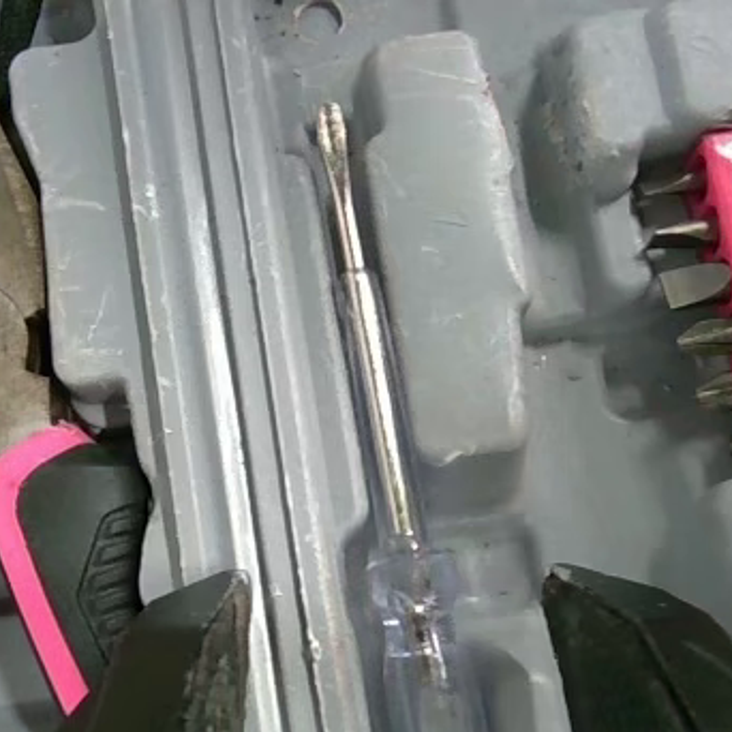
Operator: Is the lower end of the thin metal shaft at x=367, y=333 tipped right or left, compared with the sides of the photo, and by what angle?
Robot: 11 deg right
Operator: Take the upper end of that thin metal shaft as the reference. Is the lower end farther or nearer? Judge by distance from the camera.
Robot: nearer
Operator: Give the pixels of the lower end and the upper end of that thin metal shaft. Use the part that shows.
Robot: x=407, y=542 and x=324, y=104
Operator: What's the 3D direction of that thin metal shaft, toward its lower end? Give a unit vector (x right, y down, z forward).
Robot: (0.18, 0.94, -0.28)
